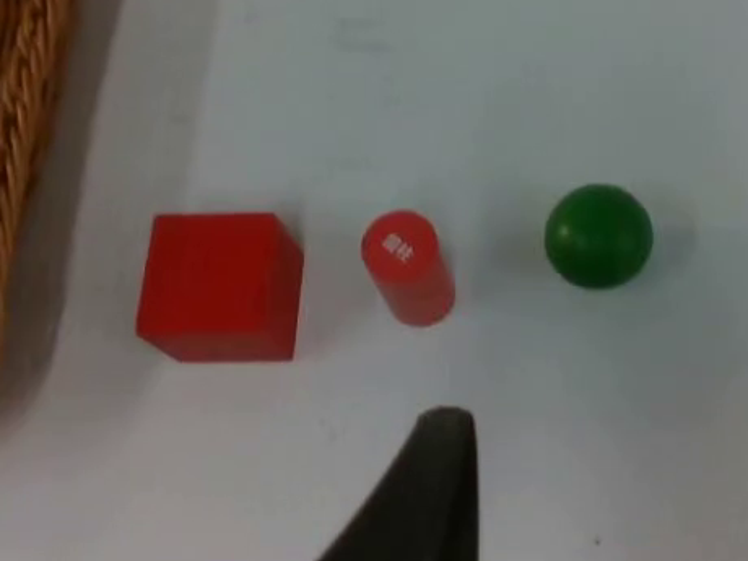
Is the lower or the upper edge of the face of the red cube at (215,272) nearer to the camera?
the lower edge
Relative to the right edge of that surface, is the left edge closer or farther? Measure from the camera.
farther
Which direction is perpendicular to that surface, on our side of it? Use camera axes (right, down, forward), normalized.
x=-0.15, y=-0.35, z=-0.92
